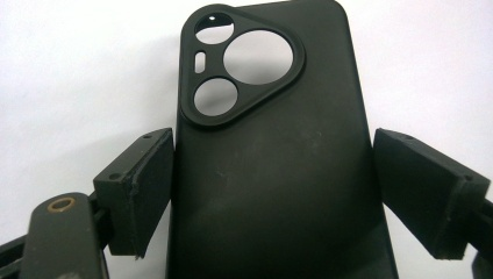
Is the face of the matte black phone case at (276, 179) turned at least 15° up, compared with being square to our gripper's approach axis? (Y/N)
Y

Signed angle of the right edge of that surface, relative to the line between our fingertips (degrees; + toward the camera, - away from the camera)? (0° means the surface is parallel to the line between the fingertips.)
4

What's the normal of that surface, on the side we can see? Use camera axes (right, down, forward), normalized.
[-0.07, -0.28, -0.96]

